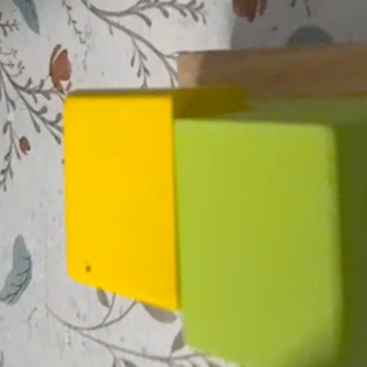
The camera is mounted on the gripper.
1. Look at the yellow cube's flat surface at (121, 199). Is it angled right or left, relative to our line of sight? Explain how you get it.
Normal (right, down, forward): x=-0.78, y=0.12, z=-0.62
Result: Left
